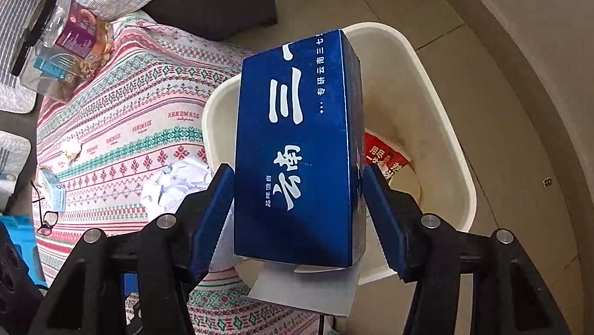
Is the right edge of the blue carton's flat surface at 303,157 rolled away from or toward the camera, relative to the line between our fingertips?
toward
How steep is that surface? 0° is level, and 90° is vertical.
7 degrees
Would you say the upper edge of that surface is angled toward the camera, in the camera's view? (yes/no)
no
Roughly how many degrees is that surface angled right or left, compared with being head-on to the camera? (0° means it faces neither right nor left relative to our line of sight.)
left by 23 degrees
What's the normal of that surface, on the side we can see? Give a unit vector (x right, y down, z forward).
(-0.40, -0.14, -0.90)
